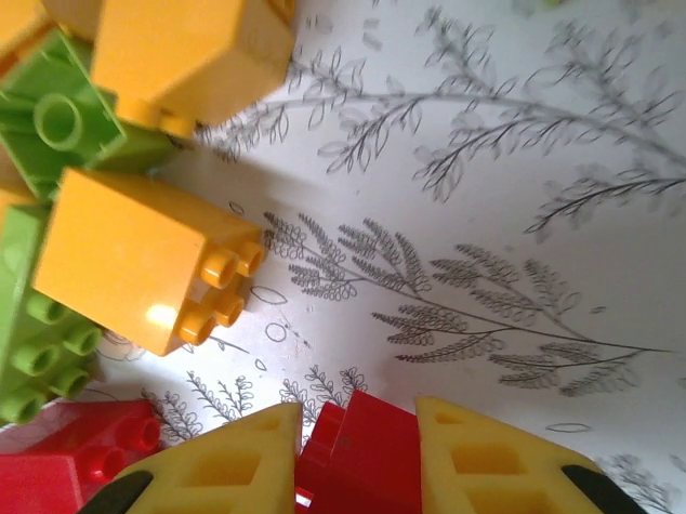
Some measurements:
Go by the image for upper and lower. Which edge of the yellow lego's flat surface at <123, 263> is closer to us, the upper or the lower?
The upper edge.
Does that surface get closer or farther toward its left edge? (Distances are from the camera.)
Farther.
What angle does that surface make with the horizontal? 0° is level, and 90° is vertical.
1 deg.
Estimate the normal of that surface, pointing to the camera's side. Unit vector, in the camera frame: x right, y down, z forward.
[-0.19, 0.11, -0.98]
